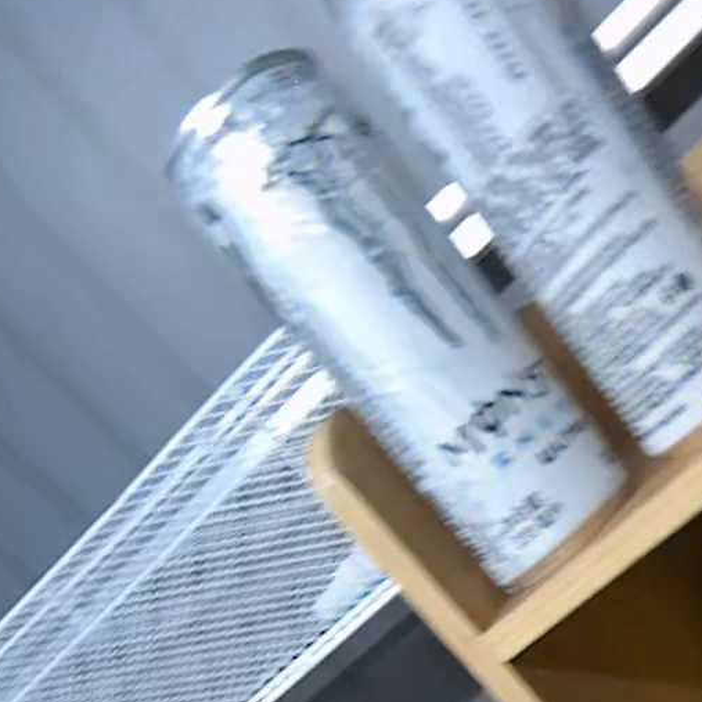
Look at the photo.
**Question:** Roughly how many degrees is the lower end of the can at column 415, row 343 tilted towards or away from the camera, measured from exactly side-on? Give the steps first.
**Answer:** Ends: lower column 569, row 548; upper column 220, row 84
Axis, upper to lower (right, down, forward): [0.62, 0.77, -0.17]
Result: 9° towards

